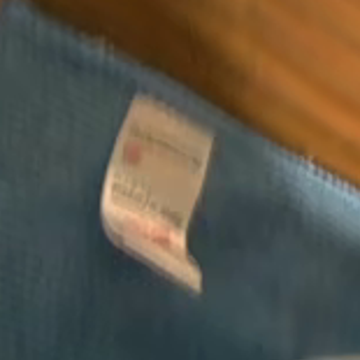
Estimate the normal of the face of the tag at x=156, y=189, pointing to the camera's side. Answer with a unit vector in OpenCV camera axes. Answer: (0.56, -0.02, -0.83)
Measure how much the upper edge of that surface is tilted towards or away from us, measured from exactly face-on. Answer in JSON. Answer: {"direction": "away", "degrees": 1}
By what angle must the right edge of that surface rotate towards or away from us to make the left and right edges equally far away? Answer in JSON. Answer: {"turn": "towards", "degrees": 33}
